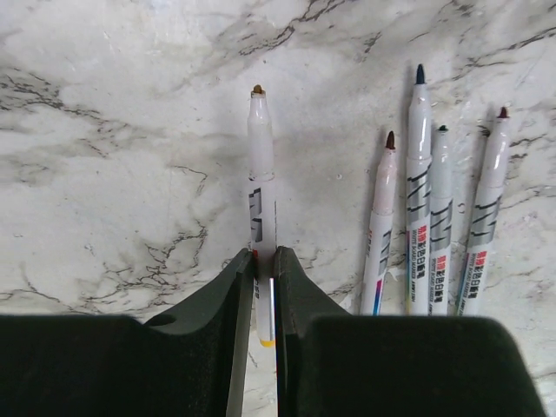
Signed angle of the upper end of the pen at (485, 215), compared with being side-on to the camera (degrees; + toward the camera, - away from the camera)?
29
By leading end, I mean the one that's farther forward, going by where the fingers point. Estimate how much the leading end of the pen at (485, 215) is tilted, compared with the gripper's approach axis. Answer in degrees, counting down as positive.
-67
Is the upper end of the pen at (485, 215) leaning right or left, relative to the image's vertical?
right
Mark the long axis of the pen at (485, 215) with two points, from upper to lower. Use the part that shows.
(505, 108) and (465, 316)
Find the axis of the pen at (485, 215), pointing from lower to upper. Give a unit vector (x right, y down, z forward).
x=-0.11, y=-0.89, z=-0.45
